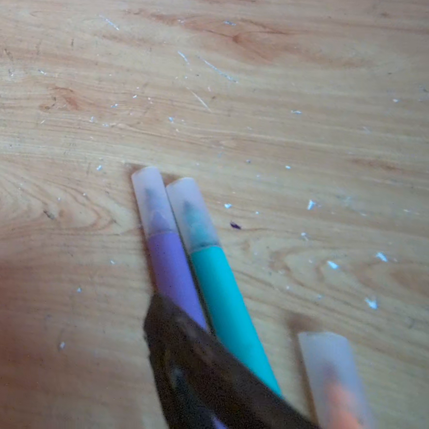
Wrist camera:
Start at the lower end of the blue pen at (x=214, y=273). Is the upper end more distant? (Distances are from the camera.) yes
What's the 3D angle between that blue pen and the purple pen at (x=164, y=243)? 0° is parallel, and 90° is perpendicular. 0 degrees
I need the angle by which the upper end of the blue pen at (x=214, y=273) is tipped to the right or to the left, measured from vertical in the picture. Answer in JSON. {"direction": "left", "degrees": 22}
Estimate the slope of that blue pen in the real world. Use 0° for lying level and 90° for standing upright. 3 degrees
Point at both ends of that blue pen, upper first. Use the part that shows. (x=177, y=180) and (x=263, y=395)
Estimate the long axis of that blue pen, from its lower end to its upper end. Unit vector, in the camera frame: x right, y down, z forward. [-0.30, -0.86, 0.41]
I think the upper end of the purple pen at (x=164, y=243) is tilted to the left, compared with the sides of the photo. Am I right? yes
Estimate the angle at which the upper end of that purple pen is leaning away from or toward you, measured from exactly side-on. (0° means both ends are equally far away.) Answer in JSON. {"direction": "away", "degrees": 23}
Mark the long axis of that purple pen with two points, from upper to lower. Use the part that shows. (x=140, y=168) and (x=192, y=330)
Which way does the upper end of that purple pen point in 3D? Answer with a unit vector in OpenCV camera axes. [-0.30, -0.86, 0.41]
